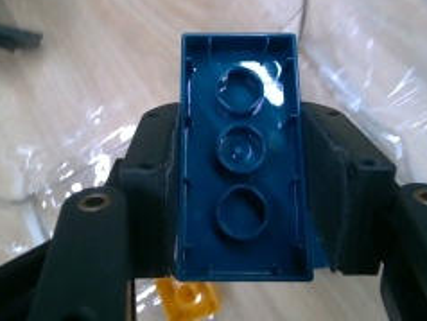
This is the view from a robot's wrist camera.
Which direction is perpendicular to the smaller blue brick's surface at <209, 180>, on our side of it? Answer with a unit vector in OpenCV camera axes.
x=-0.01, y=-0.21, z=-0.98
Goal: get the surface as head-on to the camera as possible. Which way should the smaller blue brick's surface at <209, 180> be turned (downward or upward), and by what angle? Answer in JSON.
{"turn": "down", "degrees": 9}
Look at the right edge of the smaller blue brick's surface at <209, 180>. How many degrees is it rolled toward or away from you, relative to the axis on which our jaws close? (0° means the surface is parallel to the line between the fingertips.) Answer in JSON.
{"direction": "toward", "degrees": 2}
